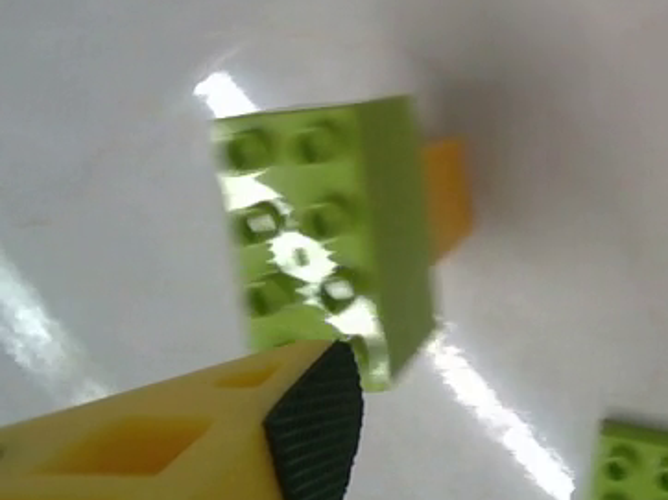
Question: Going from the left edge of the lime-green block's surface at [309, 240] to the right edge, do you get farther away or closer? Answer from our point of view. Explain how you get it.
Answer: Normal (right, down, forward): [-0.34, 0.23, -0.91]
Result: Closer

